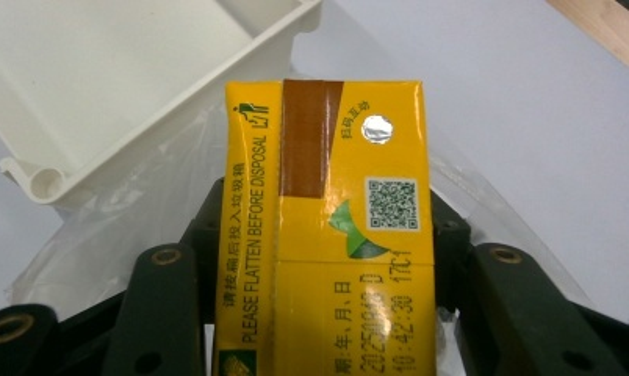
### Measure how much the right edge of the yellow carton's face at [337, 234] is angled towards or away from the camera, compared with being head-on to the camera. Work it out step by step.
Normal (right, down, forward): (0.03, -0.21, -0.98)
Result: away from the camera by 5 degrees

